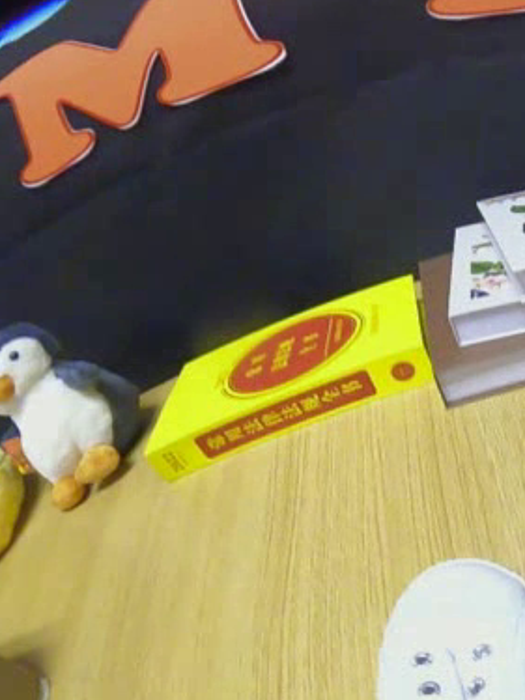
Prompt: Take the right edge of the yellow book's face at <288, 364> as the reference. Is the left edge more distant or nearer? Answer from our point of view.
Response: more distant

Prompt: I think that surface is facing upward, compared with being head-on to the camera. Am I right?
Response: yes

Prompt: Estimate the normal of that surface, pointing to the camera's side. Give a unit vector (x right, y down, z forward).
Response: [-0.47, -0.81, -0.36]

